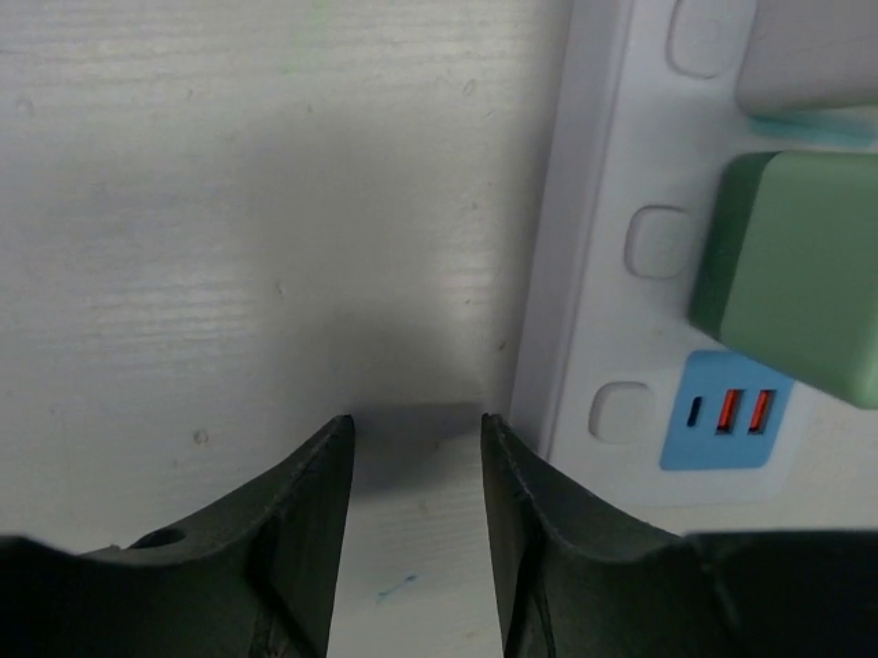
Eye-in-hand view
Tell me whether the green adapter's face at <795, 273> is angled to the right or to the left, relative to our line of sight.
left

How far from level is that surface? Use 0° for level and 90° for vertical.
87 degrees

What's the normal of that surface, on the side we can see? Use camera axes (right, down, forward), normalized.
[-0.97, -0.04, -0.25]

